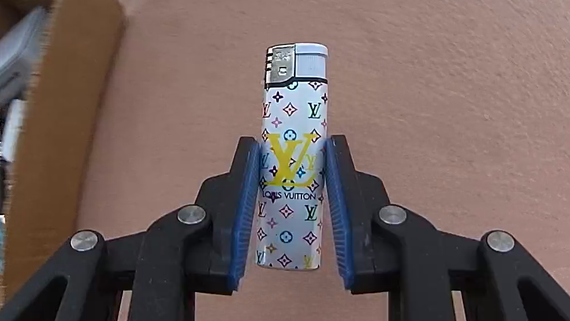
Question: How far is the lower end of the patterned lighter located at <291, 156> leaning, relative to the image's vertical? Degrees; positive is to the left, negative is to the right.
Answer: 2

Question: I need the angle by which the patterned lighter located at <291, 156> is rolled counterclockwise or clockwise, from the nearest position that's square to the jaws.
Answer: 2° CW

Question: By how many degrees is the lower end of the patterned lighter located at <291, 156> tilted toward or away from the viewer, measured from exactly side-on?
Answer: 0°

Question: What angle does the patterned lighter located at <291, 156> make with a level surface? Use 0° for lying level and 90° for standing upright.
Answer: 6°

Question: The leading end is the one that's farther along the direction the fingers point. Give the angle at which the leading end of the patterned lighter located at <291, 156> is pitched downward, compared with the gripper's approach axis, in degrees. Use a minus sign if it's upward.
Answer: -59

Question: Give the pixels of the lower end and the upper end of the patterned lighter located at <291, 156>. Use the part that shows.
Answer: <287, 269> and <294, 42>

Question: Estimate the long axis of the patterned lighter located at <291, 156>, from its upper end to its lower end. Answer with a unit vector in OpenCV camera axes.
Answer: [-0.03, 1.00, 0.02]

